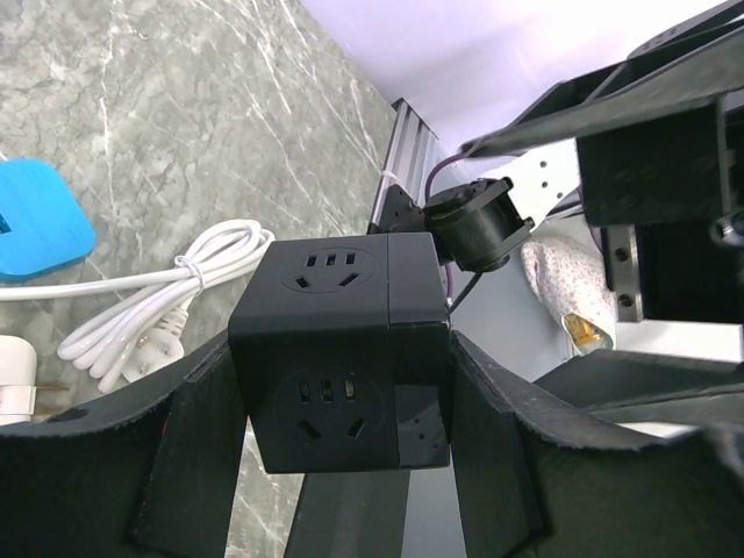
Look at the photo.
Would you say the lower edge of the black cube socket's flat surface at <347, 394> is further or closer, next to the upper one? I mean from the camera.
further

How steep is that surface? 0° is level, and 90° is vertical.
65 degrees

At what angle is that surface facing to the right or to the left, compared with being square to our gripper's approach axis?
to the left by 1 degree

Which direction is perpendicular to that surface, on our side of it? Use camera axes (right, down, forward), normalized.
(-0.02, 0.37, -0.93)

